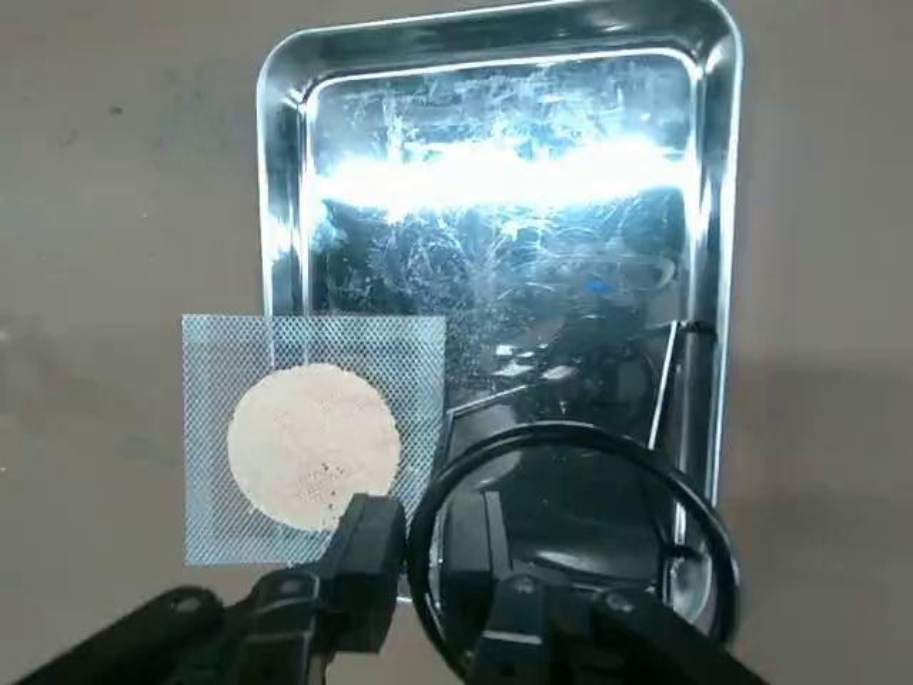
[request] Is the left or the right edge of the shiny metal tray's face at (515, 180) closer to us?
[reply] right
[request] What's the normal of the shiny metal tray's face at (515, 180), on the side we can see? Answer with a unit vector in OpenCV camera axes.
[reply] (-0.27, 0.13, -0.96)
